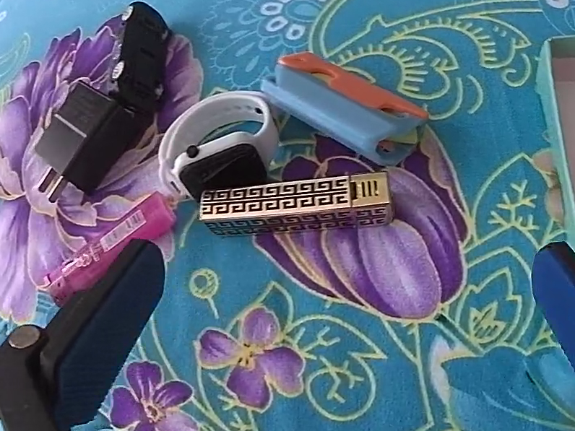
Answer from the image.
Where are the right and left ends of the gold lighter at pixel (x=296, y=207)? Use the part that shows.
(x=392, y=198) and (x=200, y=213)

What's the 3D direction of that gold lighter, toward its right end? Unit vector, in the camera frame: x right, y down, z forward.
(0.97, -0.07, -0.22)

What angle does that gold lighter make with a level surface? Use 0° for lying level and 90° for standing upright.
2 deg

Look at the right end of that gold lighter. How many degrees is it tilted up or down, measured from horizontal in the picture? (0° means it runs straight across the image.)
Up by 4 deg

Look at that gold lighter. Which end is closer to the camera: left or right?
The right end

